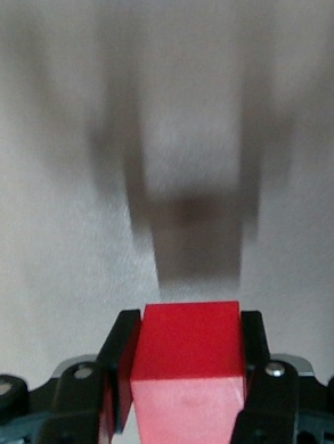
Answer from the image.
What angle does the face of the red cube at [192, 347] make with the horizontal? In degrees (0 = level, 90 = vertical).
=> 84 degrees.
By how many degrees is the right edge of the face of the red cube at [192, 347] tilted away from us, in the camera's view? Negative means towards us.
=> -7
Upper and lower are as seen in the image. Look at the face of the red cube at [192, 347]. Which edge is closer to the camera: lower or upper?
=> Lower.
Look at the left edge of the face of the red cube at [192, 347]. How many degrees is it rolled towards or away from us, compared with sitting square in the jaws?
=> Away by 3 degrees.
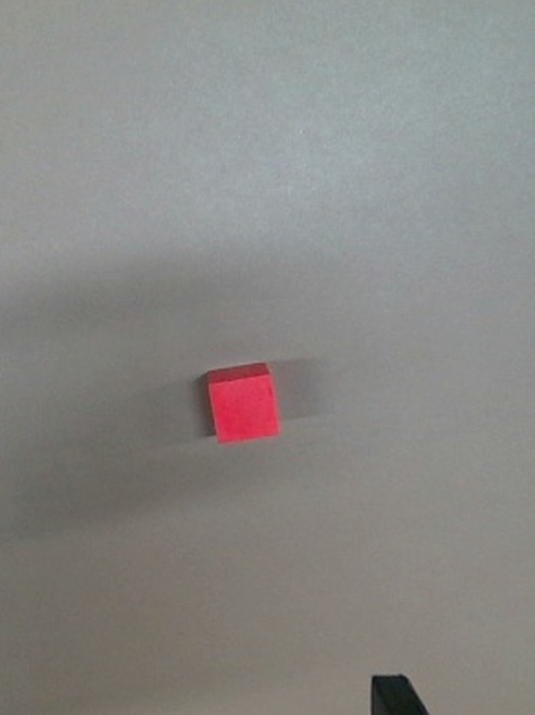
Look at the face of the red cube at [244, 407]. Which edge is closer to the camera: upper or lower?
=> Upper.
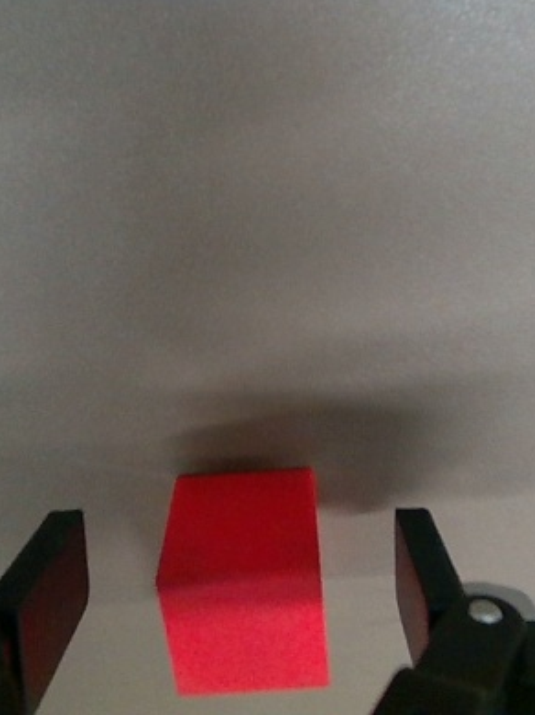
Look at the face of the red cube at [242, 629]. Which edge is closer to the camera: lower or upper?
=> Upper.
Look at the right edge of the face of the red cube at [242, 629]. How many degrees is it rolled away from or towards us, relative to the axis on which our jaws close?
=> 0 degrees.
